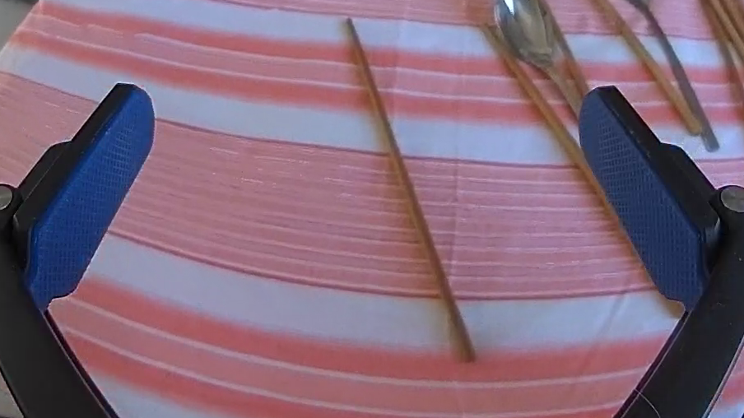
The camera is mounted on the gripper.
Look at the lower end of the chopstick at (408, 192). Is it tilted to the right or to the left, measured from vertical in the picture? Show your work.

Ends: lower (472, 361); upper (347, 18)
Result: Right

